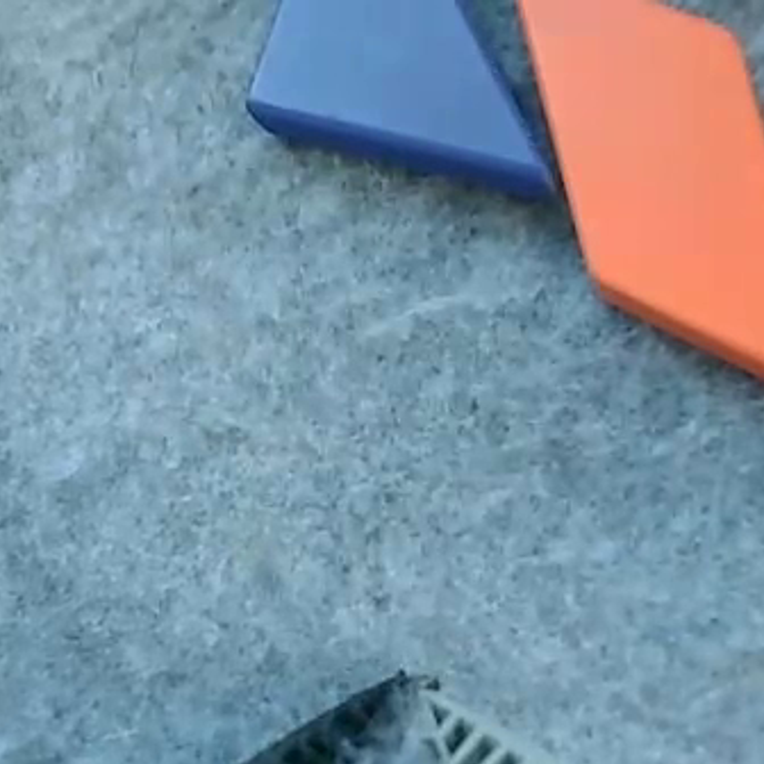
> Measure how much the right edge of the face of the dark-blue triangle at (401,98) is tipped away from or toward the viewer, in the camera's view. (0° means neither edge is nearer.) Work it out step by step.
Normal (right, down, forward): (-0.34, -0.20, -0.92)
Result: 21 degrees toward
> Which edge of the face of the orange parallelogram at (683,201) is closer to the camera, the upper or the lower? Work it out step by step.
Normal (right, down, forward): (-0.31, -0.22, -0.92)
Result: Lower
